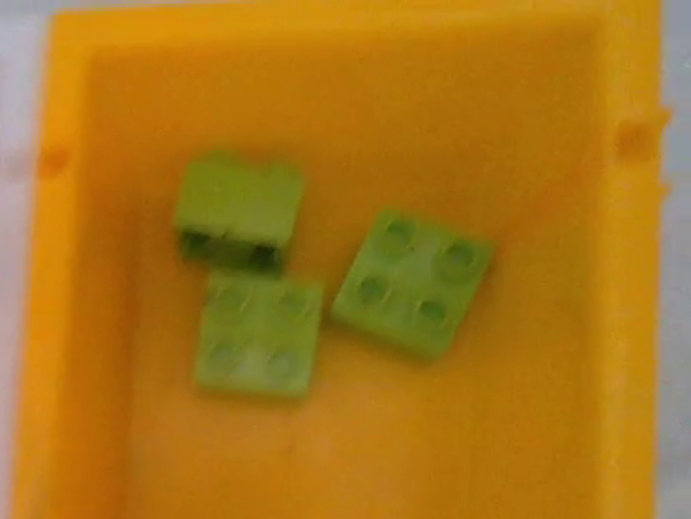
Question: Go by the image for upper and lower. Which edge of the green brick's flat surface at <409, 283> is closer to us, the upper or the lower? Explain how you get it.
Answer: Normal (right, down, forward): [0.09, -0.27, -0.96]
Result: The lower edge

